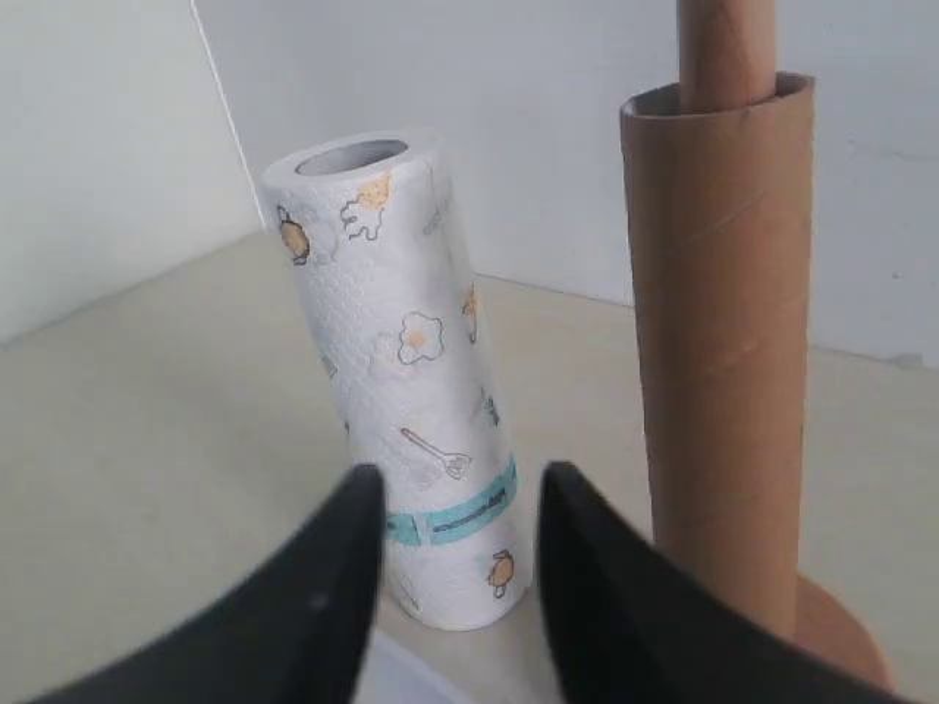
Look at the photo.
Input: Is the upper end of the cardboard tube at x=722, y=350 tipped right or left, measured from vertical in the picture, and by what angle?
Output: 2° left
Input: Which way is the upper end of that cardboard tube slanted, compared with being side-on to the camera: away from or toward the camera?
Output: Toward the camera
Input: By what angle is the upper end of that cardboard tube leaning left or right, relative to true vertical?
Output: 1° left
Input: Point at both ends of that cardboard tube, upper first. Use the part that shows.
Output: x=715, y=78 and x=732, y=632
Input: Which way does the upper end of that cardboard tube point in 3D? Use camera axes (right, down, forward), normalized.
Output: x=-0.18, y=-0.86, z=-0.47
